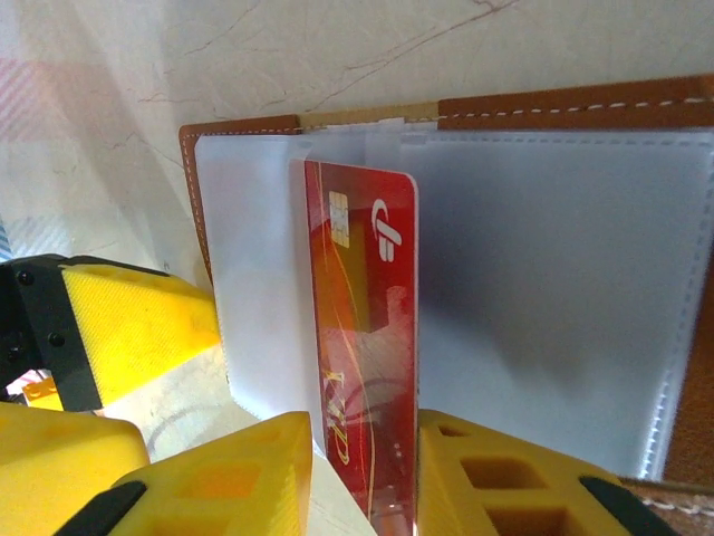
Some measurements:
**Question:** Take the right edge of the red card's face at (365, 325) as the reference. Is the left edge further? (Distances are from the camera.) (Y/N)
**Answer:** Y

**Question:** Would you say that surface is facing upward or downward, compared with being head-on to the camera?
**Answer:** Down

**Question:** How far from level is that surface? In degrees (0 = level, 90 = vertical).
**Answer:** 18°

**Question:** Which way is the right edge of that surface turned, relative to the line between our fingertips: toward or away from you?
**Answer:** Toward

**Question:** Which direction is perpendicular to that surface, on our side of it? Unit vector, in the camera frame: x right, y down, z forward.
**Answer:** [-0.86, 0.17, -0.48]

